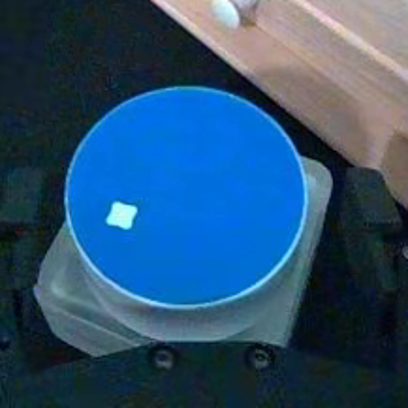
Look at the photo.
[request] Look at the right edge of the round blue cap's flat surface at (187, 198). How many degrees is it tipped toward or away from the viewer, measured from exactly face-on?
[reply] Toward by 2°.
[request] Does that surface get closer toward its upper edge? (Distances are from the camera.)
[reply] No.
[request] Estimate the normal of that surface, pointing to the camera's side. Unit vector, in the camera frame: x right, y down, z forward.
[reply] x=-0.01, y=-0.45, z=-0.89
